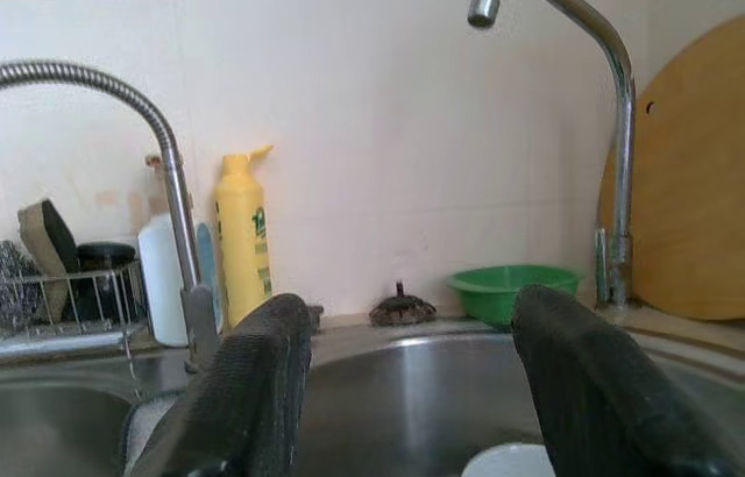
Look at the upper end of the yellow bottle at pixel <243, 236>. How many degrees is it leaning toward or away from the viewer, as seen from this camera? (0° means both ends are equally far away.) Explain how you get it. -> Ends: upper <234, 146>; lower <252, 324>
Axis, lower to upper (right, down, forward): (-0.09, -1.00, 0.00)
Result: Away from the viewer by 1°.
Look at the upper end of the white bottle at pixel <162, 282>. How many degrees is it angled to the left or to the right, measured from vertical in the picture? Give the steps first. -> Ends: upper <155, 215>; lower <170, 348>
Result: To the left by 7°.
